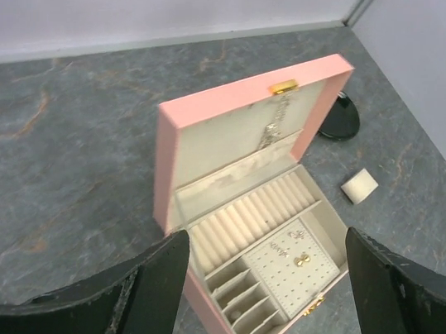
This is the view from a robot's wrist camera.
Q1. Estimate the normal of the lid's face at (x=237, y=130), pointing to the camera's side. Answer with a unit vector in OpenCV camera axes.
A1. (0.57, 0.72, -0.39)

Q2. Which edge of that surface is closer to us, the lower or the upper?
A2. the upper edge

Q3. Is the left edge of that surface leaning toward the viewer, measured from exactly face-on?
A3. yes

